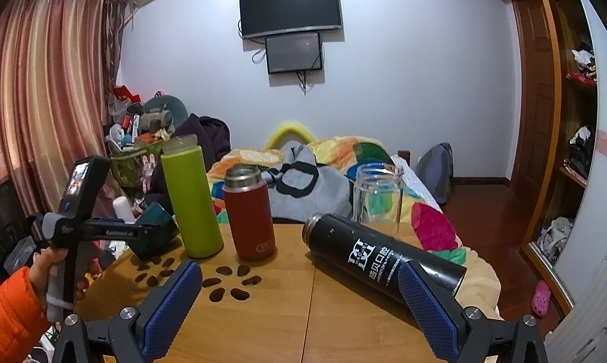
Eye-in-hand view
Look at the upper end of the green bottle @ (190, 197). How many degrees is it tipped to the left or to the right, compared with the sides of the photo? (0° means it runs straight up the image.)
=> left by 15°
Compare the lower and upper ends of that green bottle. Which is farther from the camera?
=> lower
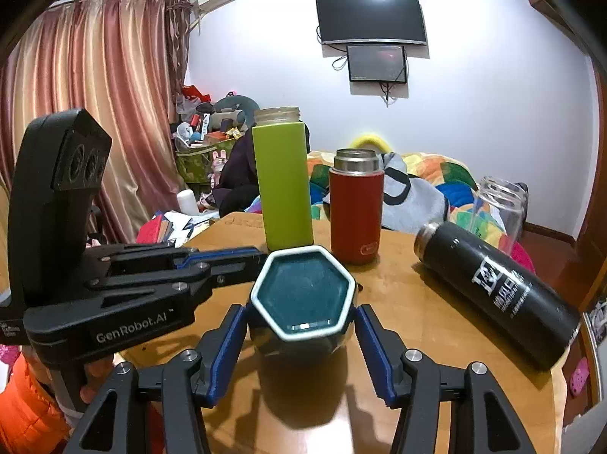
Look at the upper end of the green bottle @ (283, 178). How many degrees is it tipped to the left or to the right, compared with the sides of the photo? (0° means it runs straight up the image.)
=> left by 6°
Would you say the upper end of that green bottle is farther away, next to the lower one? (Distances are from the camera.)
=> no
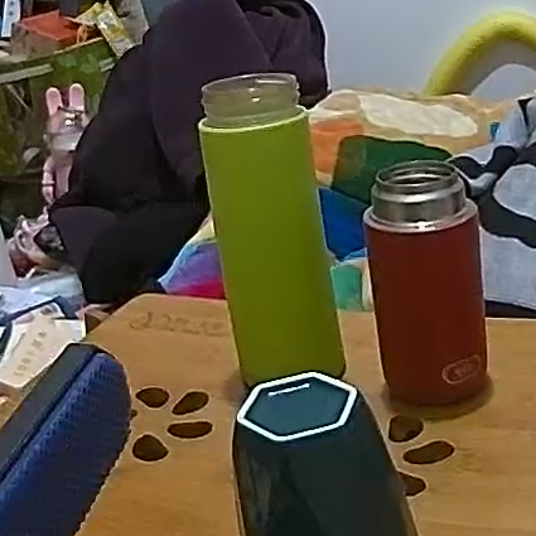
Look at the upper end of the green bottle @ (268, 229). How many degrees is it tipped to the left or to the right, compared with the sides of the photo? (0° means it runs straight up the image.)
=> left by 10°
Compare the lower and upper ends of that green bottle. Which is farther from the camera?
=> lower
